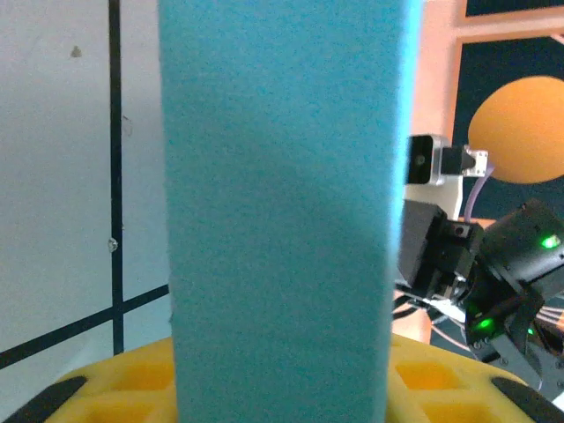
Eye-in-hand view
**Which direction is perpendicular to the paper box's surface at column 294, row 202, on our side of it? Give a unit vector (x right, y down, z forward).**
x=-0.09, y=0.20, z=-0.98

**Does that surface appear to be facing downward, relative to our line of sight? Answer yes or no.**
yes

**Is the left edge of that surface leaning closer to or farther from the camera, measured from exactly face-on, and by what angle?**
farther from the camera by 3 deg

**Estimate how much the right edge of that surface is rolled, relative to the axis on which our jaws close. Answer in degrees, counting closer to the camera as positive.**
5

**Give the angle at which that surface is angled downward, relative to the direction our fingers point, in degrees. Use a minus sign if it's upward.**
-15

